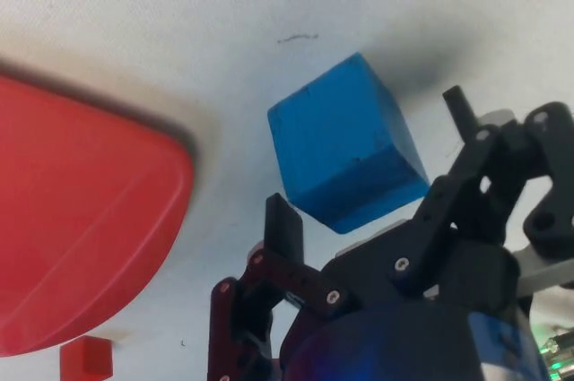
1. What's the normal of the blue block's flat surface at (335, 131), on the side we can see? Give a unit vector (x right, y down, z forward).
x=-0.54, y=-0.33, z=-0.78
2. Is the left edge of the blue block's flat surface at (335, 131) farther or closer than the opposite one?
farther
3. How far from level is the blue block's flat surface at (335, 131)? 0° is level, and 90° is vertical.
88°
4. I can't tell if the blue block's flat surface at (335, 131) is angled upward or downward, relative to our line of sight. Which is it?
up
